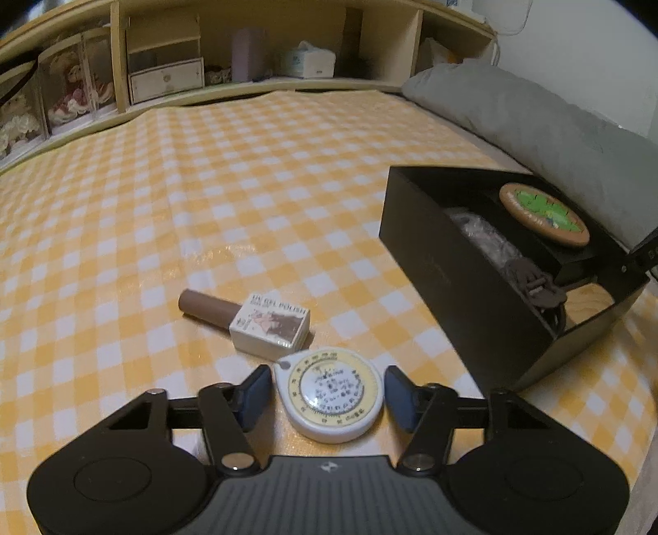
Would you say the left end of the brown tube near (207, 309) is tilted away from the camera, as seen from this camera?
Yes.
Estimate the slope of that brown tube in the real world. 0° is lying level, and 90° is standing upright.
7 degrees.
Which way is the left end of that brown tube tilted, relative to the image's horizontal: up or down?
Up.
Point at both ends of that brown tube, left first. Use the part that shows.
(179, 298) and (236, 319)
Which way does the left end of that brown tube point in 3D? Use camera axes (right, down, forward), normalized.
(-0.94, -0.25, 0.23)
